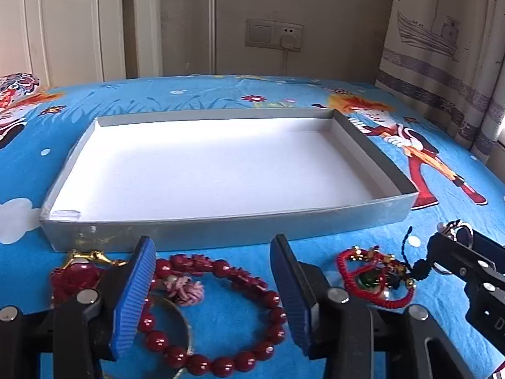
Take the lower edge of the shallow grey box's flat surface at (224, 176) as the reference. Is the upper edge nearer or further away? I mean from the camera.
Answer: further away
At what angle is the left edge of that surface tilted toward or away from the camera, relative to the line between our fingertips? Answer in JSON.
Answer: {"direction": "toward", "degrees": 1}
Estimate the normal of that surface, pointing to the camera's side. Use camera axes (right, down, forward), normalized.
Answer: x=0.11, y=-0.75, z=-0.65
